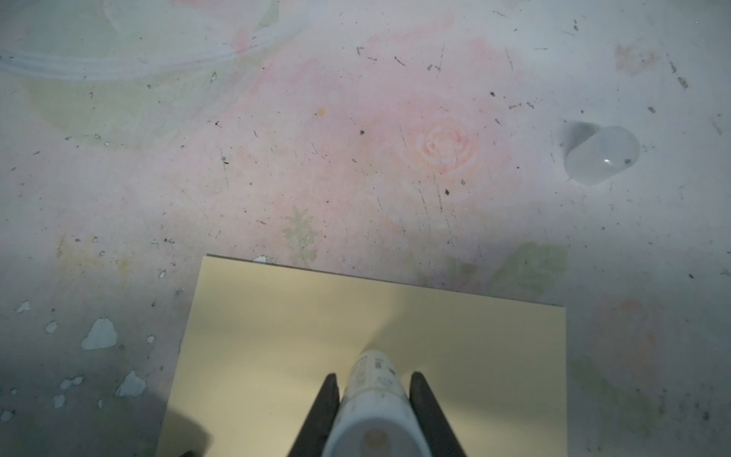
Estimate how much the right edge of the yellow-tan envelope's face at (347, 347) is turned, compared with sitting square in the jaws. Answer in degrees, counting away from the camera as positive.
-2
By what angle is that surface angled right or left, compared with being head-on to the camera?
Left by 6°
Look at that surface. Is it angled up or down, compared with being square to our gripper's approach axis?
Up
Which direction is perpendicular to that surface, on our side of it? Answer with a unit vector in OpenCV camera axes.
[-0.04, -0.24, -0.97]
